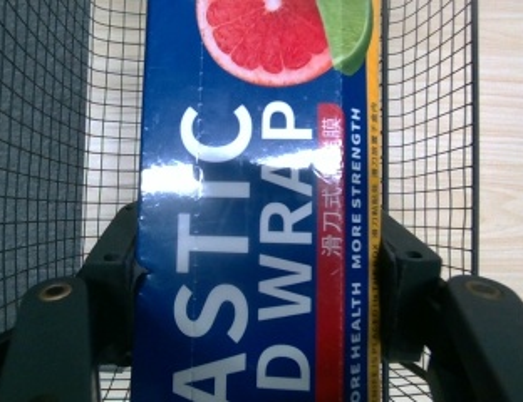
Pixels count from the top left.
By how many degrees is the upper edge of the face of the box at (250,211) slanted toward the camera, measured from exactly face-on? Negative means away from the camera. -1
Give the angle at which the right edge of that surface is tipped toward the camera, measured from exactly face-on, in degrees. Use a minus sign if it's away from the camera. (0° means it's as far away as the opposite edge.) -5
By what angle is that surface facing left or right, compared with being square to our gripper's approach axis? 1 deg left
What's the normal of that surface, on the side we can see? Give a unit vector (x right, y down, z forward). x=0.11, y=-0.05, z=-0.99
